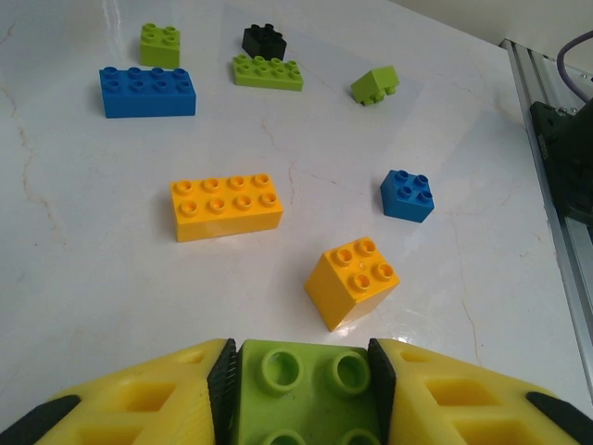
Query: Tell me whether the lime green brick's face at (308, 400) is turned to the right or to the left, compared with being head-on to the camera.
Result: Right.
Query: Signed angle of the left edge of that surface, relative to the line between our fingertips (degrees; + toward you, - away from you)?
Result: 15
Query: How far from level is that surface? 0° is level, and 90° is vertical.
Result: 3 degrees.
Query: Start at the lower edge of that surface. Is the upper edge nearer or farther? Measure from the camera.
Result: Farther.
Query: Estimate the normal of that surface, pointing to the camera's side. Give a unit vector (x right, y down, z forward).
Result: x=0.24, y=-0.55, z=-0.80
